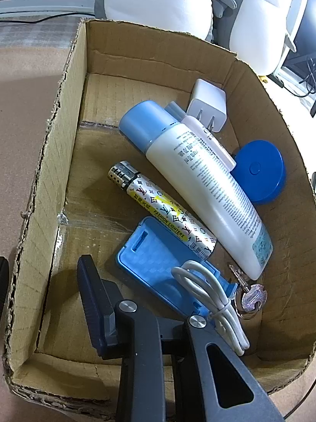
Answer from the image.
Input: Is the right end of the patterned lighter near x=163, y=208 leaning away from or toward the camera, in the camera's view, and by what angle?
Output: Toward by 3°.
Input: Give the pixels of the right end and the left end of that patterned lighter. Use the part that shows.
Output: x=212, y=252 and x=111, y=166
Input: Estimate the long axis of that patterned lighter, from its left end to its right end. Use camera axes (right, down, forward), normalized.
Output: x=0.78, y=0.63, z=-0.06
